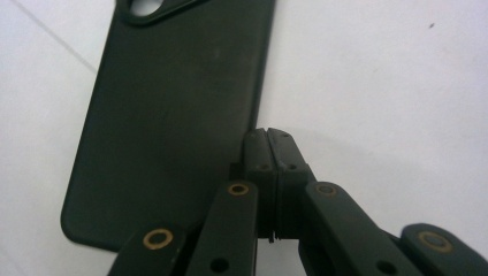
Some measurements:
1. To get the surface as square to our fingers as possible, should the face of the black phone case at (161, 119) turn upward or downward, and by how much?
turn it downward by 25°
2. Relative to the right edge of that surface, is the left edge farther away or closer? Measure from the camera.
farther away
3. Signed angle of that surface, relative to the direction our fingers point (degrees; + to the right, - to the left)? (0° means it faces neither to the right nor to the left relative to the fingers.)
-8
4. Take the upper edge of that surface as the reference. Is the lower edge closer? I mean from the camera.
yes
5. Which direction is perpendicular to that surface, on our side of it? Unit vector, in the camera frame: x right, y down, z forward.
[-0.11, -0.12, -0.99]
